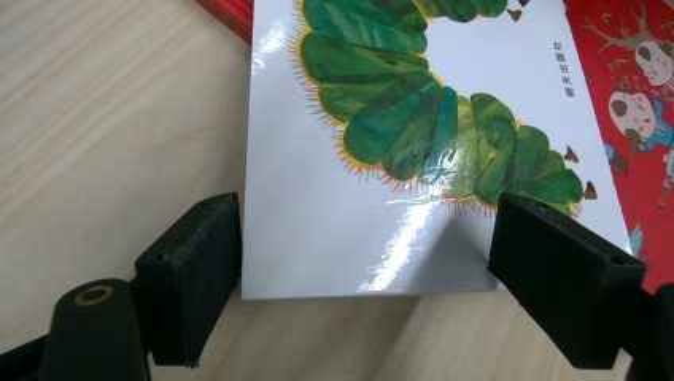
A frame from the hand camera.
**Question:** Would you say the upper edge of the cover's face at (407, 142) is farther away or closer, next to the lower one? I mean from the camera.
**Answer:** farther away

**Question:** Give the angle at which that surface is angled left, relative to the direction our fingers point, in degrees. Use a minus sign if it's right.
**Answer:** -12

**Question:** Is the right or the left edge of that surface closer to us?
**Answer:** left

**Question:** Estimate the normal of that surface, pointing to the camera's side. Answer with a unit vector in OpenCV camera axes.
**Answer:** x=0.18, y=-0.27, z=-0.95

